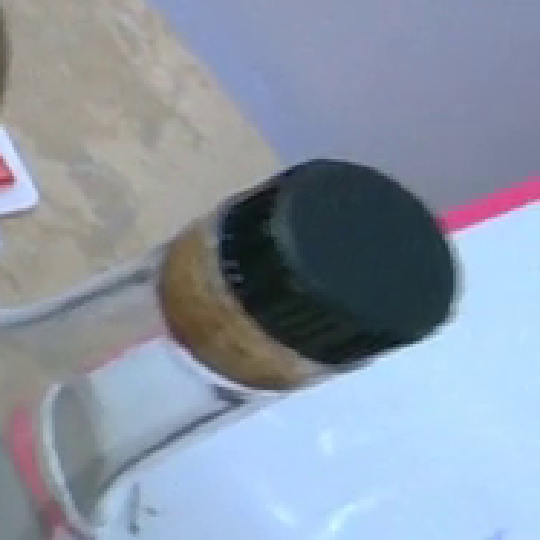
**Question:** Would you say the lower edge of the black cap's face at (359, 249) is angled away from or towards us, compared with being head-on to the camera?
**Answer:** Towards

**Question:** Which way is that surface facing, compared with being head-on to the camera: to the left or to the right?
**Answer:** Right

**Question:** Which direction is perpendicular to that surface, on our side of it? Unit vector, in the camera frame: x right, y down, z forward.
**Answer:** [0.59, -0.38, -0.71]

